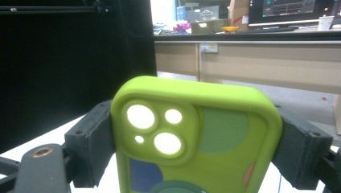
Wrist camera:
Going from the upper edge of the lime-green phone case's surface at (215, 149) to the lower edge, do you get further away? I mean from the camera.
Yes
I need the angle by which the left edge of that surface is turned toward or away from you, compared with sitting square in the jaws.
Away by 7 degrees
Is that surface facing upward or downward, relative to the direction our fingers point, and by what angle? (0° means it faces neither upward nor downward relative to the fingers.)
Down by 1 degree
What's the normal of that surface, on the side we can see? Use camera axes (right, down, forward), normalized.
x=-0.12, y=0.30, z=-0.95
